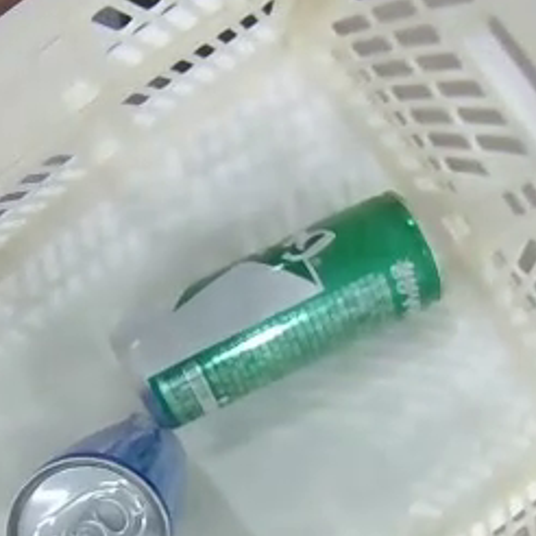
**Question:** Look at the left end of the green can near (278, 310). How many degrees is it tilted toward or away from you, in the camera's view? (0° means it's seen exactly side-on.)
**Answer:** Toward by 7 degrees.

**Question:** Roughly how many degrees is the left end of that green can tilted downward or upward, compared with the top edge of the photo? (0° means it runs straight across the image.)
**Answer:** Down by 30 degrees.

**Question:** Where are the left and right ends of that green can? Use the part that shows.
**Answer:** (137, 393) and (421, 229)

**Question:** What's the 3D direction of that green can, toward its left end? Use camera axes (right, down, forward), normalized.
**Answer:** [-0.86, 0.50, -0.13]

